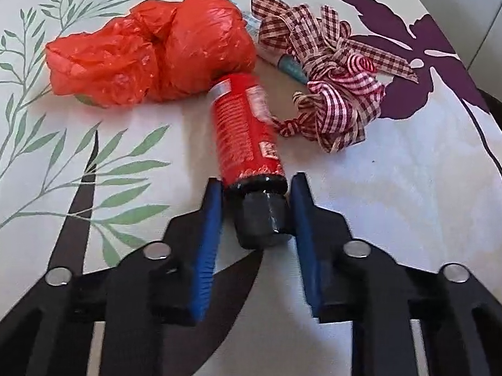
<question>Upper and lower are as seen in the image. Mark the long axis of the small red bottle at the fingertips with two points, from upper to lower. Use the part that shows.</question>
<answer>(231,74) and (268,246)</answer>
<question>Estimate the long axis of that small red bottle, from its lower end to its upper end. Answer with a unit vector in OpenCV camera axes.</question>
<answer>x=-0.19, y=-0.92, z=0.35</answer>
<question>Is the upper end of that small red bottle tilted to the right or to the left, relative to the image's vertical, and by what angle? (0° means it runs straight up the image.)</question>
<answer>Left by 12 degrees.</answer>
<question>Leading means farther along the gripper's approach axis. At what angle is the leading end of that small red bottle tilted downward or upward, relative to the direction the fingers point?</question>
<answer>Up by 40 degrees.</answer>
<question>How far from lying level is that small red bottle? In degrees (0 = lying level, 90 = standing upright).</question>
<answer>4 degrees.</answer>
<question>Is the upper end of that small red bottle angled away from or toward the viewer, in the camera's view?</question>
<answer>Away.</answer>
